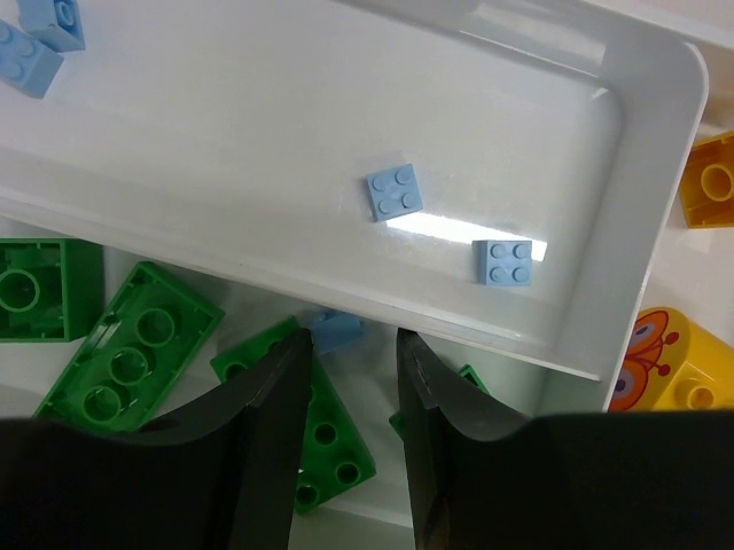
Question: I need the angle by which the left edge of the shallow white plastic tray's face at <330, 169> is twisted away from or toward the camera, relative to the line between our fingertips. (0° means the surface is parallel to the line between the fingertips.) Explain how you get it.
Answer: Normal (right, down, forward): x=0.06, y=0.07, z=-1.00
Line between the fingertips: x=1.00, y=-0.01, z=-0.01
Result: 4° toward

